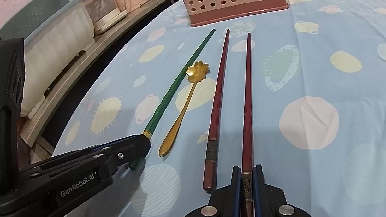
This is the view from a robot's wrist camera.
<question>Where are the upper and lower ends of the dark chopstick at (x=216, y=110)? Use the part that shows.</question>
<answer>(x=228, y=29) and (x=208, y=193)</answer>
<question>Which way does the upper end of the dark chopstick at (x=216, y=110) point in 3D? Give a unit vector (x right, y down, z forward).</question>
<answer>x=0.16, y=-0.72, z=0.67</answer>
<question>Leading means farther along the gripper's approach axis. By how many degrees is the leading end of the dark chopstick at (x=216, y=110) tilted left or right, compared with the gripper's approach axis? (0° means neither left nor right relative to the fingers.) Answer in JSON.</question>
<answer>{"direction": "left", "degrees": 1}</answer>
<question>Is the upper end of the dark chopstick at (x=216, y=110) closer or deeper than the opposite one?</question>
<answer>Deeper.</answer>
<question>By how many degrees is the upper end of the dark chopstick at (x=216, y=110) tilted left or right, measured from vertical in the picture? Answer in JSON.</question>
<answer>{"direction": "right", "degrees": 7}</answer>
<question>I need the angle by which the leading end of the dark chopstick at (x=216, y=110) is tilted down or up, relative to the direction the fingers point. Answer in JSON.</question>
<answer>{"direction": "up", "degrees": 36}</answer>
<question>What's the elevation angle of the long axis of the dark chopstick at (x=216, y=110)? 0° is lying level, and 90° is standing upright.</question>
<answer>1°.</answer>
